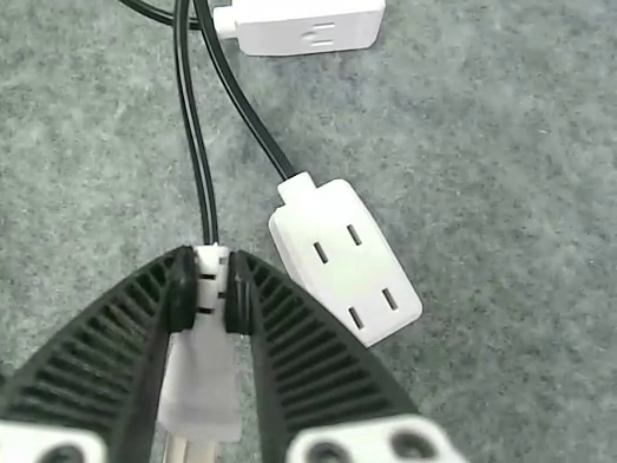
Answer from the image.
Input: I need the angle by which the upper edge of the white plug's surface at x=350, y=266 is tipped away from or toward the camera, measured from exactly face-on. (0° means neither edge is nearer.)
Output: away from the camera by 8°
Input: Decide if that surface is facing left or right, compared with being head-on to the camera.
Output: right
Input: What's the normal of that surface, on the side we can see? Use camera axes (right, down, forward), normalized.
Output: (0.17, -0.19, -0.97)
